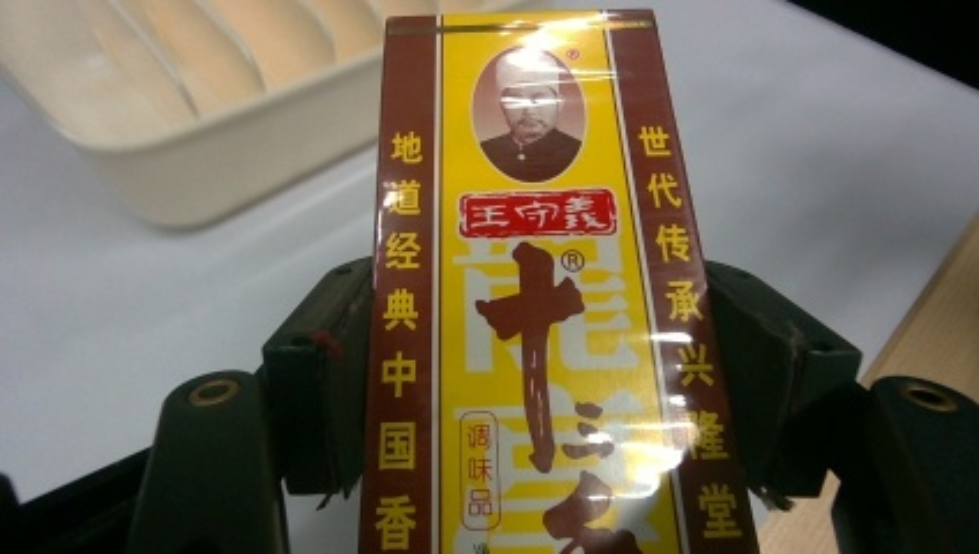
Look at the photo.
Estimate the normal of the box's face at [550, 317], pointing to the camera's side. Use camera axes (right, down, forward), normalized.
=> (0.00, -0.37, -0.93)
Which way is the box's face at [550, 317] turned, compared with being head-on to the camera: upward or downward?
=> up
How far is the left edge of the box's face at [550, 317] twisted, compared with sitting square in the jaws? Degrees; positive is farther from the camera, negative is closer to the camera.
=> 0
